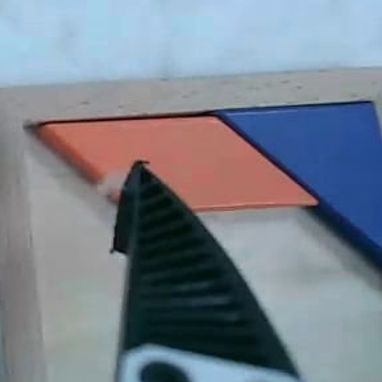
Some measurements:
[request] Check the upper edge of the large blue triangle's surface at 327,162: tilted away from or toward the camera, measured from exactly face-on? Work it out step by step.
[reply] Normal (right, down, forward): (0.45, -0.07, -0.89)
Result: Away from the camera
